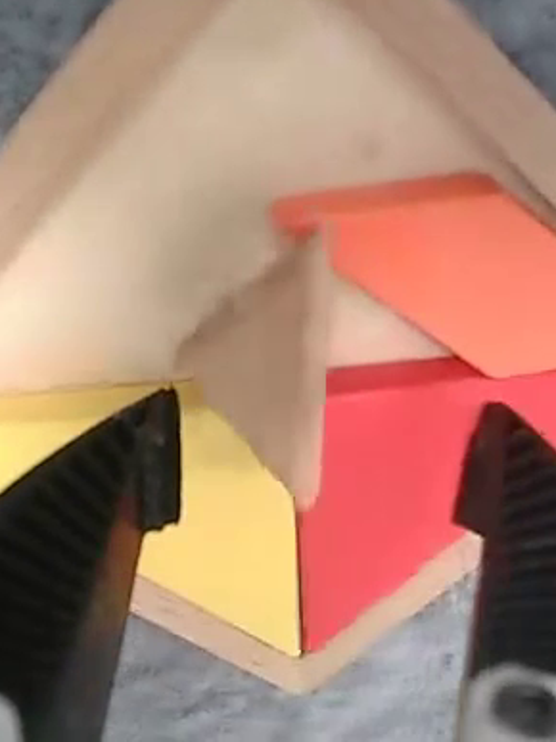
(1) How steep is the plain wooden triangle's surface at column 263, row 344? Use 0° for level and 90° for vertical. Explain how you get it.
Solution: Normal (right, down, forward): [-0.72, -0.27, -0.64]
Up: [0.15, 0.59, -0.80]
Result: 75°
